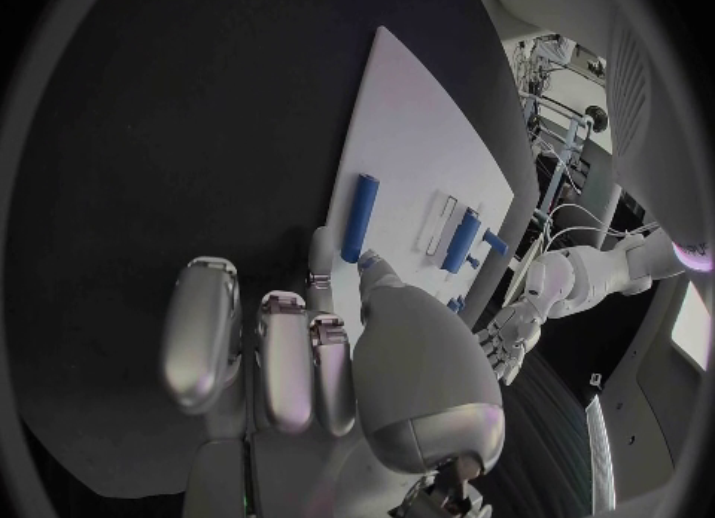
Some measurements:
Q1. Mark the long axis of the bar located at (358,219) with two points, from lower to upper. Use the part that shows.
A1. (346,262) and (370,176)

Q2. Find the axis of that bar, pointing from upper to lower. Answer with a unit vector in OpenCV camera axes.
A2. (-0.30, 0.85, 0.43)

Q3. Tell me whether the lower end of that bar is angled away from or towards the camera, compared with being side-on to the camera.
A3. away

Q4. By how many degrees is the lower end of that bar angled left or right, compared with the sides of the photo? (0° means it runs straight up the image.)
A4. left by 15°

